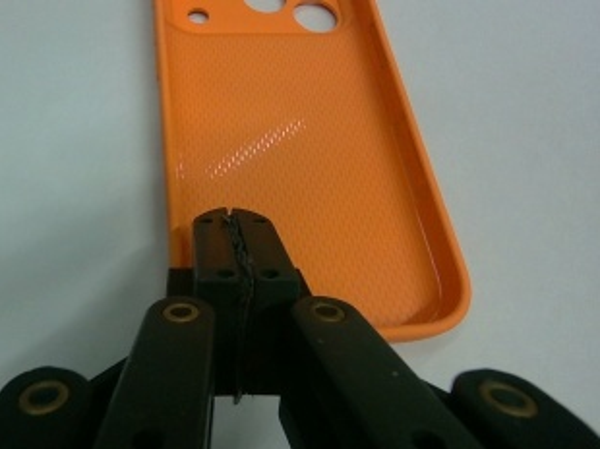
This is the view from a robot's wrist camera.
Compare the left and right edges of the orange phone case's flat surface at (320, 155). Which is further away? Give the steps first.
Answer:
Normal (right, down, forward): [0.30, -0.40, -0.87]
Result: Right
